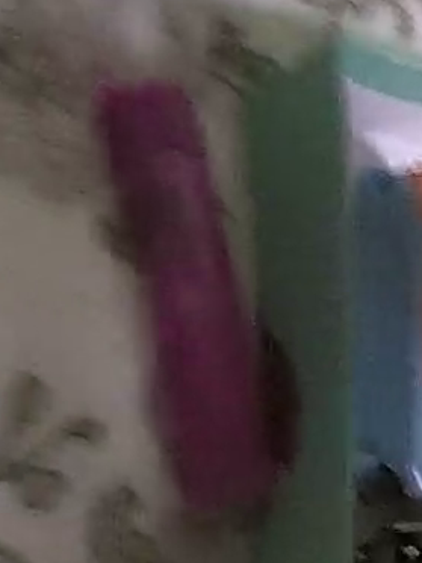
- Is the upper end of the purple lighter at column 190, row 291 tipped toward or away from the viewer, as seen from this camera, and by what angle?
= 2 degrees toward the viewer
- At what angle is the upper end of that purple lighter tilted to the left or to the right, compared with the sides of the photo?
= 11 degrees to the left
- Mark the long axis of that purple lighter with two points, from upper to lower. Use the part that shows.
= column 136, row 74 and column 224, row 513
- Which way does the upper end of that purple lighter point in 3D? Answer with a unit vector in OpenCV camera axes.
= [-0.23, -0.97, -0.03]
